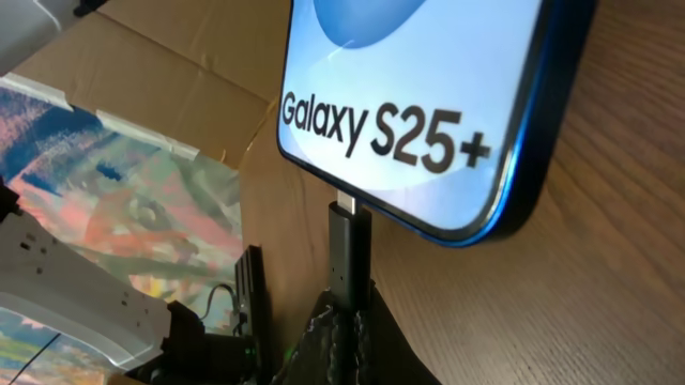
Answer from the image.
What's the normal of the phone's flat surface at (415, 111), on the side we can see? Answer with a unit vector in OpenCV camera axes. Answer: x=-0.78, y=-0.02, z=-0.63
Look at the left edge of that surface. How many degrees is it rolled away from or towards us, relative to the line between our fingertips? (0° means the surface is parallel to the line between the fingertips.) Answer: Away from us by 51 degrees.
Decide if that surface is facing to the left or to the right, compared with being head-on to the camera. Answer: To the left.
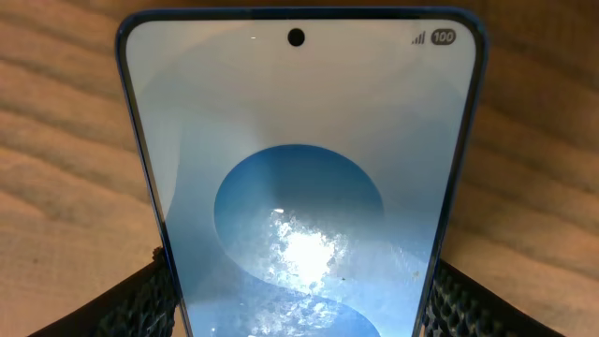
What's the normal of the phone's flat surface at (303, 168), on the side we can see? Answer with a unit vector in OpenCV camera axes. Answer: x=-0.06, y=0.41, z=-0.91
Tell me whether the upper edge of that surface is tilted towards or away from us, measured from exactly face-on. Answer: Towards us.
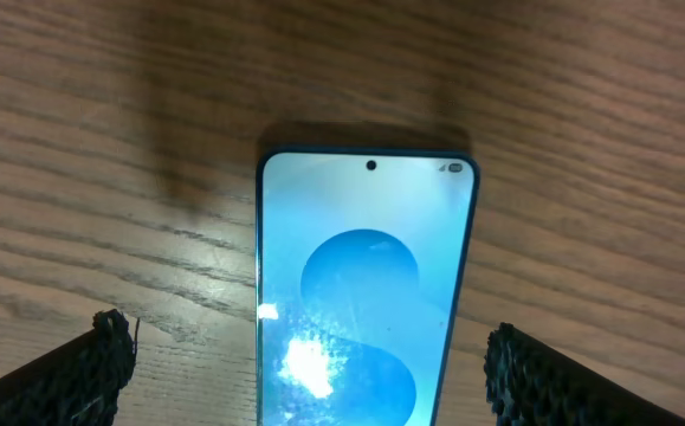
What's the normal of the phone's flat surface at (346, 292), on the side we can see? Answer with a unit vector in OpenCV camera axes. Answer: x=0.11, y=0.32, z=-0.94
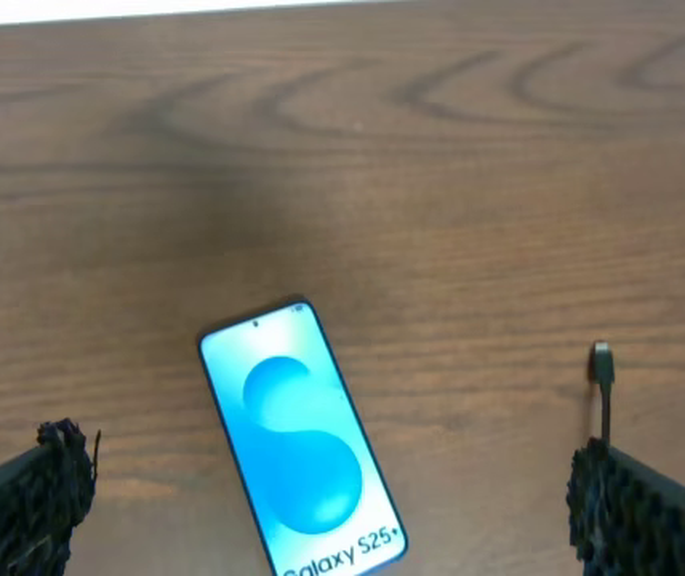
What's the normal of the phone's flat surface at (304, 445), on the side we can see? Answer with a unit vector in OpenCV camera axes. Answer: x=0.11, y=-0.32, z=-0.94
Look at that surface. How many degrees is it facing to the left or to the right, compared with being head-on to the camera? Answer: To the right by 3 degrees.
